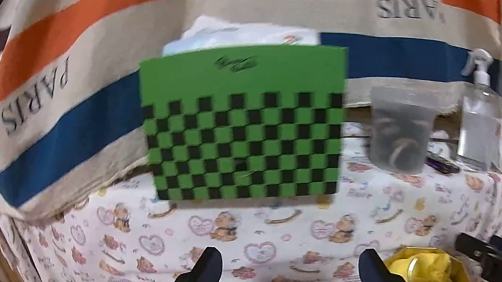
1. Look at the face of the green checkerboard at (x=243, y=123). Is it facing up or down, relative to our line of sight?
Down.
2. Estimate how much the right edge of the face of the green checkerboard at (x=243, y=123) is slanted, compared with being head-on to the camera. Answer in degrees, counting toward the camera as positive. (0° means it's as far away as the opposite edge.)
5
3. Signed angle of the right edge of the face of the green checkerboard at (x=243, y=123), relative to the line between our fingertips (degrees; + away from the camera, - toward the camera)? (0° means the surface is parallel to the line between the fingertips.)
5
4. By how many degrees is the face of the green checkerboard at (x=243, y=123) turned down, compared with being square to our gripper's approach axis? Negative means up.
11
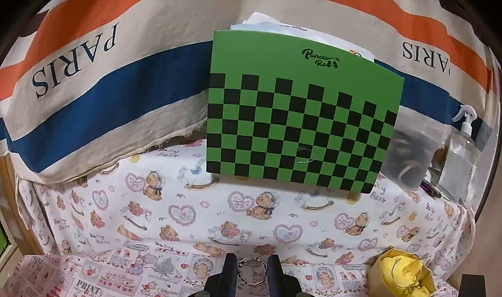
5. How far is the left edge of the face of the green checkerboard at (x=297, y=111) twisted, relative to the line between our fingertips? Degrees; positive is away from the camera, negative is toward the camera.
3
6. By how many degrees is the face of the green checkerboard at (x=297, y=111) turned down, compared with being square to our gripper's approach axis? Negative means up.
21
